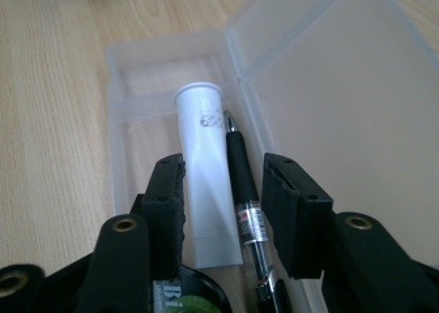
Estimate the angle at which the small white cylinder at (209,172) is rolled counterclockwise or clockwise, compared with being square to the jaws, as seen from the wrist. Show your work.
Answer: Ends: upper (197,82); lower (220,266)
Axis, lower to upper (right, down, forward): (-0.13, -0.95, 0.27)
Fingers: (-0.07, -0.31, 0.95)
Result: CCW by 8°.
